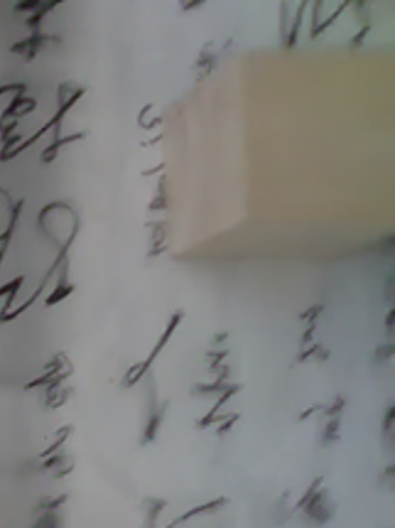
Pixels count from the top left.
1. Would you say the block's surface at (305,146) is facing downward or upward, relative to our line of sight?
Up
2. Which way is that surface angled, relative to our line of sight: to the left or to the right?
Right
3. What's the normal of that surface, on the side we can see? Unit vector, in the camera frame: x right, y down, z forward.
x=0.36, y=-0.19, z=-0.91
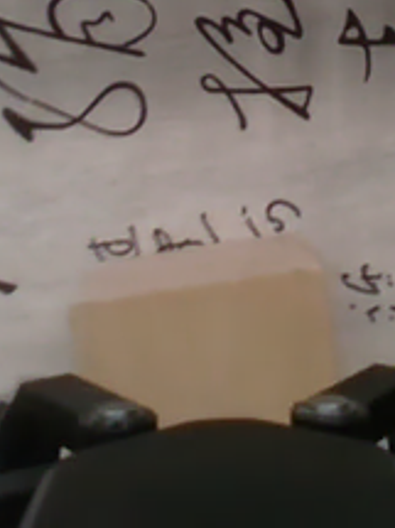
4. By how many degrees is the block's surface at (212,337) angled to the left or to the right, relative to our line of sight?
0 degrees
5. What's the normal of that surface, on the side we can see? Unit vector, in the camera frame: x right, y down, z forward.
x=-0.01, y=0.06, z=-1.00
